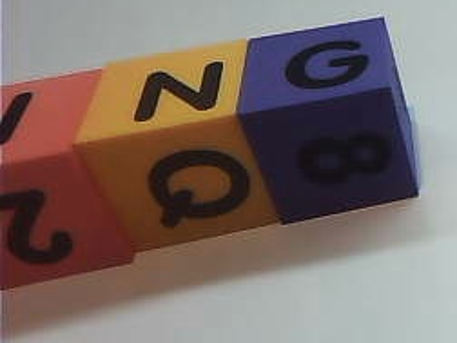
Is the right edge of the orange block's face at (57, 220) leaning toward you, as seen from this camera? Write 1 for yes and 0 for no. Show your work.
Normal (right, down, forward): [-0.10, 0.61, -0.78]
Result: 1
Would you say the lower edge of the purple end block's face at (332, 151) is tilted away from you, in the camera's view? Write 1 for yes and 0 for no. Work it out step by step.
Normal (right, down, forward): [-0.11, 0.61, -0.78]
Result: 1
